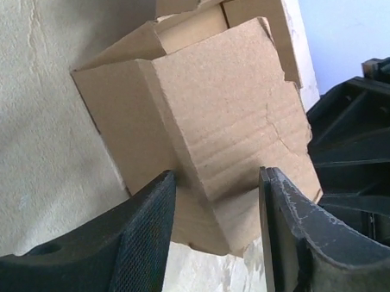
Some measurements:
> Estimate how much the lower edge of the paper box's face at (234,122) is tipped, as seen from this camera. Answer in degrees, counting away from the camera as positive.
6
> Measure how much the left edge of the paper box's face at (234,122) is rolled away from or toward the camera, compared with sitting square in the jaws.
toward by 35°
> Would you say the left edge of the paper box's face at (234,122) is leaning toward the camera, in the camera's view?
yep
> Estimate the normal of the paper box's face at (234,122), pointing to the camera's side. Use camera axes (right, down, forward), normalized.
(0.48, 0.14, -0.87)
